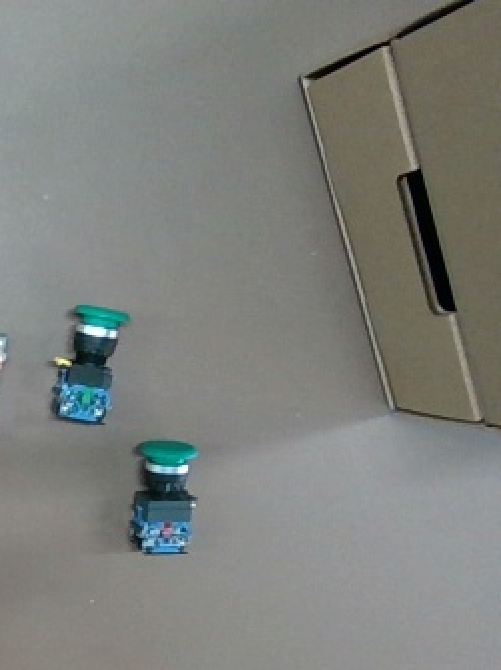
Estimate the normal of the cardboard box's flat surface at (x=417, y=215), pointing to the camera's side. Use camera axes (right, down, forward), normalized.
[-0.85, 0.34, -0.41]
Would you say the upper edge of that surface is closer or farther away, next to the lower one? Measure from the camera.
Closer.
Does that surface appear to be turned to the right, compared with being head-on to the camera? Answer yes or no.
No.
